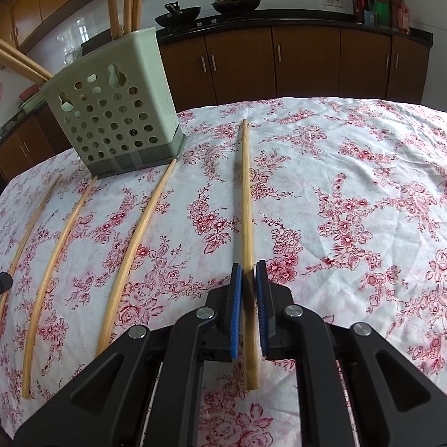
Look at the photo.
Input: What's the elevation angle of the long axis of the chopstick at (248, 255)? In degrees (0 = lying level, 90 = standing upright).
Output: 1°
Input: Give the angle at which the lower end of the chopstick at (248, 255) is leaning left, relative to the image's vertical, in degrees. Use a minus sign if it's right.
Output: -1
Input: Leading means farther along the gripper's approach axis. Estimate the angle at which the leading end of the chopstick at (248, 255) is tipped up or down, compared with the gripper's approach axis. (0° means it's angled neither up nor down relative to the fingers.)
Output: up by 33°
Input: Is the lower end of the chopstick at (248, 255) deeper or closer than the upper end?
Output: closer
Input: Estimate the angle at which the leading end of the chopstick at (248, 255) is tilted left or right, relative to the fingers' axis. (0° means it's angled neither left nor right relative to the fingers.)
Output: left by 2°
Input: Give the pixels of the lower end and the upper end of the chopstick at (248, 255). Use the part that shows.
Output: (251, 389) and (244, 119)
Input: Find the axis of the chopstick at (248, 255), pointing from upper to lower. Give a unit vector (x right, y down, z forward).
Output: x=-0.05, y=0.77, z=-0.63
